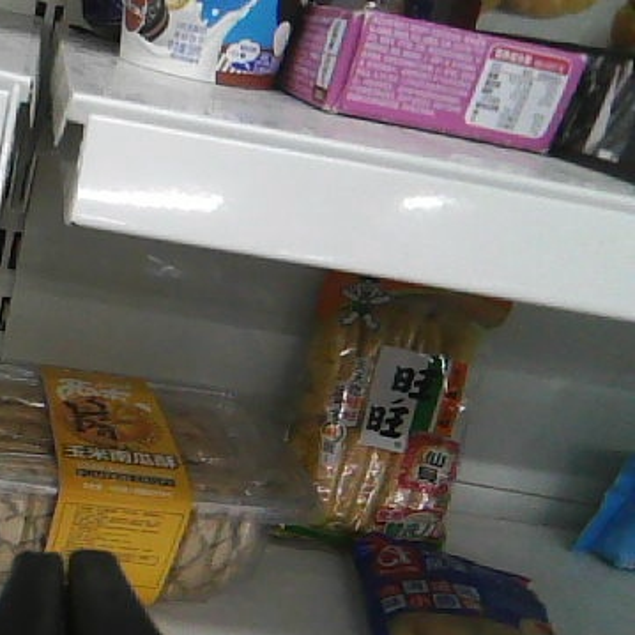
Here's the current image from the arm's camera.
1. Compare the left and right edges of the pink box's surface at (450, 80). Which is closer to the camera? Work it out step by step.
Normal (right, down, forward): [0.28, 0.34, -0.90]
Result: The left edge.
